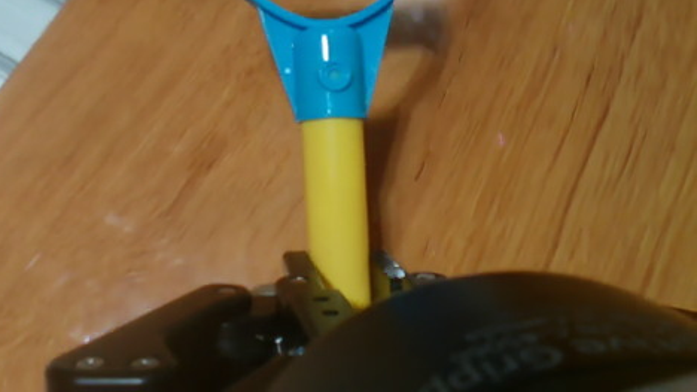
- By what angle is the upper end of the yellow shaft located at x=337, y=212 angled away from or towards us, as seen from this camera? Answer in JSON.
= {"direction": "towards", "degrees": 3}
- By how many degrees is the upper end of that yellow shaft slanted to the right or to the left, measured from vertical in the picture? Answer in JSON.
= {"direction": "left", "degrees": 4}
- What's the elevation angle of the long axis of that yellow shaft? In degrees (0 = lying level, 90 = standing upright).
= 15 deg.
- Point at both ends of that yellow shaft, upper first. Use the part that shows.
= x=330, y=119 and x=344, y=308
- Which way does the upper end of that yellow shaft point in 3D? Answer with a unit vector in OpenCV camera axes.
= [-0.07, -1.00, -0.02]
